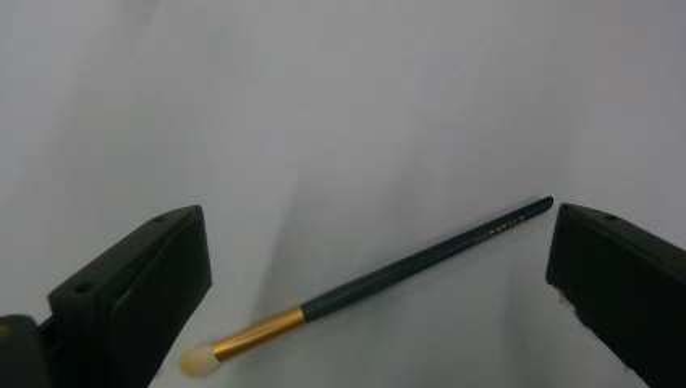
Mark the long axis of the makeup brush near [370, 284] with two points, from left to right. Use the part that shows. [180, 369] and [553, 201]
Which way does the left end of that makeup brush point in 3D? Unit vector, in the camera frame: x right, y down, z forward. (-0.92, 0.39, -0.08)
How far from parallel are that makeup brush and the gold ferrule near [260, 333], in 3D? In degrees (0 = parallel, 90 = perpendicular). 5 deg
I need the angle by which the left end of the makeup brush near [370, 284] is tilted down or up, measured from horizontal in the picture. 24 deg down
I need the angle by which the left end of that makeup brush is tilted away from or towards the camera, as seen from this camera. 4 deg towards the camera
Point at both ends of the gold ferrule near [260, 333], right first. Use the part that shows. [302, 313] and [214, 355]
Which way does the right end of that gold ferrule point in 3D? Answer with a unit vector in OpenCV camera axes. (0.90, -0.43, 0.00)
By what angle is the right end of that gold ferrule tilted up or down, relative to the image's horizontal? 25 deg up
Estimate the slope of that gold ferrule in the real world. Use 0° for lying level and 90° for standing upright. 5 deg
